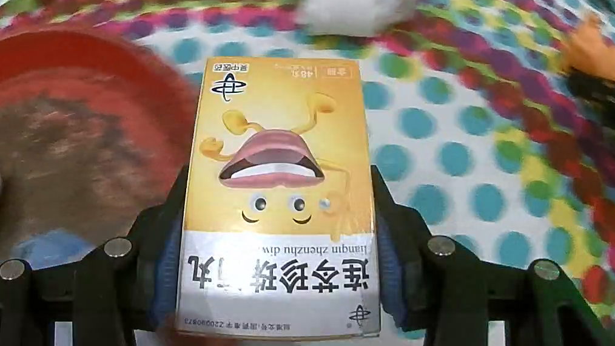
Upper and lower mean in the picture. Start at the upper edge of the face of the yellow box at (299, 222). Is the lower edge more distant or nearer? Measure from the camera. nearer
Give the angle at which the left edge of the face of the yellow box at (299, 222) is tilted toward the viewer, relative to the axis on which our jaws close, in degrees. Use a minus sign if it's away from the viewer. -1
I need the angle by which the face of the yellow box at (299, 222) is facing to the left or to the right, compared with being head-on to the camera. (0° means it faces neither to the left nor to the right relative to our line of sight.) 3 degrees right
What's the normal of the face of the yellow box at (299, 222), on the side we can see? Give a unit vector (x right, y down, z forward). (0.06, -0.36, -0.93)
